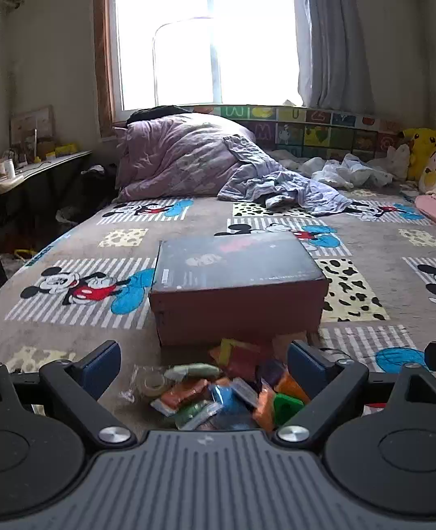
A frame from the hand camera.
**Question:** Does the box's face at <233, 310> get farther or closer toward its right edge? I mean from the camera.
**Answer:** Farther

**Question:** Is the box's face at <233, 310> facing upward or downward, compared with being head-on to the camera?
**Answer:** Downward

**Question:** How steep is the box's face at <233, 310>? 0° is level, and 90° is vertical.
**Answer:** 86 degrees

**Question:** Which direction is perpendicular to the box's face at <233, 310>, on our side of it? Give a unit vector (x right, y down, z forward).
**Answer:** (0.08, 0.41, -0.91)

